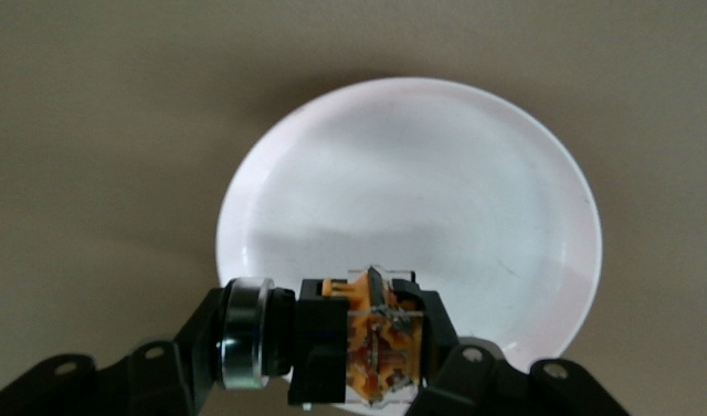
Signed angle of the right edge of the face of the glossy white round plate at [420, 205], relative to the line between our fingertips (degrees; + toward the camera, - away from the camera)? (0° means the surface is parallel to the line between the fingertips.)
4
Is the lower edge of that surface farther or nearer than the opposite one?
farther
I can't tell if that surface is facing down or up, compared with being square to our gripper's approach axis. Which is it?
down
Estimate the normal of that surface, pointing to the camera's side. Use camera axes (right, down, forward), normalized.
x=-0.06, y=0.40, z=-0.91
